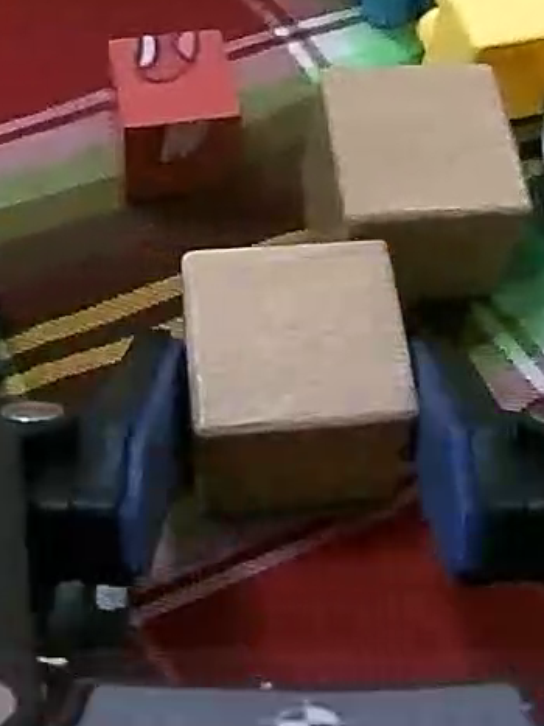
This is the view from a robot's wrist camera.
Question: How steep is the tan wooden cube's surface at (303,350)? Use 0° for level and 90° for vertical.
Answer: 4 degrees

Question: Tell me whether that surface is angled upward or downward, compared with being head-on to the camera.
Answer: upward

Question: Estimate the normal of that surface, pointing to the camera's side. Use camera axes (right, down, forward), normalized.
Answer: x=0.01, y=-0.54, z=-0.84

